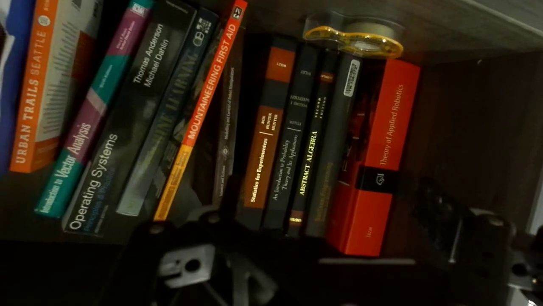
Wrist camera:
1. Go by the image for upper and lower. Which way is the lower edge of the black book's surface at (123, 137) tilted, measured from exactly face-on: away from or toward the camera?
Away from the camera.
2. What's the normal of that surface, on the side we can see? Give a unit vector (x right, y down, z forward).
x=0.44, y=0.19, z=-0.88
